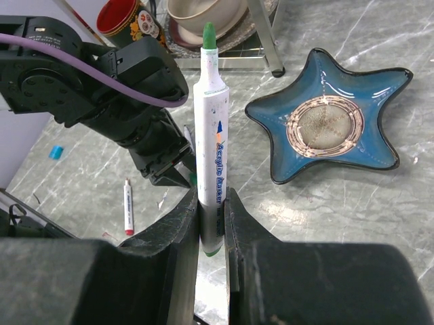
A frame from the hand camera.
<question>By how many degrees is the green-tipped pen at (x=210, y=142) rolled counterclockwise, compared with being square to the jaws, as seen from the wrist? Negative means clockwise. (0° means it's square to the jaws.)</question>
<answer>-1</answer>
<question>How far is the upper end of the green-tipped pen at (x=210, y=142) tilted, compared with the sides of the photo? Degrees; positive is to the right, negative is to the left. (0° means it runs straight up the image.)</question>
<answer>0</answer>
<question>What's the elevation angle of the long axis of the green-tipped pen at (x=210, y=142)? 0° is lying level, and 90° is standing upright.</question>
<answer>50°</answer>
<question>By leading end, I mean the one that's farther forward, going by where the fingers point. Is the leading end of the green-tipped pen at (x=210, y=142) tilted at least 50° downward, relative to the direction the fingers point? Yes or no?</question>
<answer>no</answer>
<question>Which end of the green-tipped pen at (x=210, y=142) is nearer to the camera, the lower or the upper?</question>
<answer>the upper end</answer>
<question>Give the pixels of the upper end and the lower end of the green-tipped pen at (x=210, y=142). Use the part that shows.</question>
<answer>(x=210, y=22) and (x=211, y=255)</answer>
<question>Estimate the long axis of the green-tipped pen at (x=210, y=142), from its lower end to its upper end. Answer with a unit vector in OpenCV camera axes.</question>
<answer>[0.01, -0.84, -0.54]</answer>
